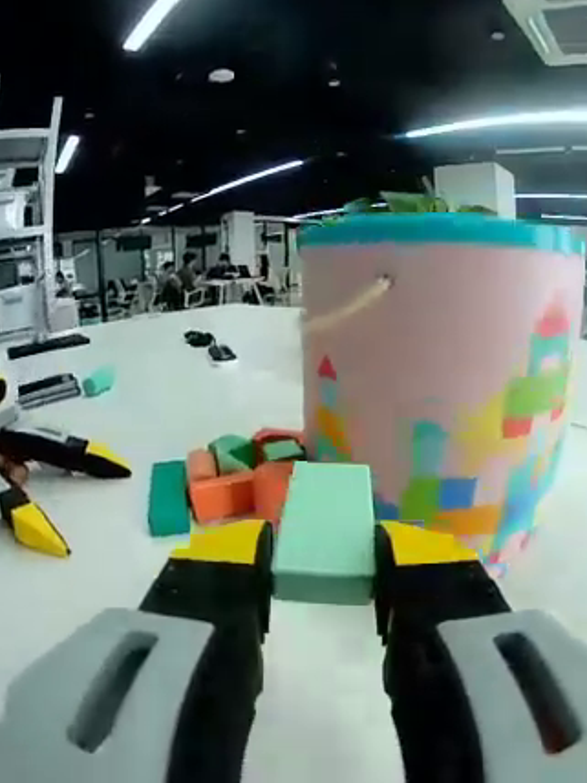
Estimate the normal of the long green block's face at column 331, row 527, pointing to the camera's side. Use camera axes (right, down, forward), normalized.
(0.01, -0.92, -0.39)
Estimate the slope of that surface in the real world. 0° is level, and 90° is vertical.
5°.
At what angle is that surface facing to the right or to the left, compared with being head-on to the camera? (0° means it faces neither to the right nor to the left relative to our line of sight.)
Right by 5°.
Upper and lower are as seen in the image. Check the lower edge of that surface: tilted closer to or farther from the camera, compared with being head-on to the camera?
Closer.
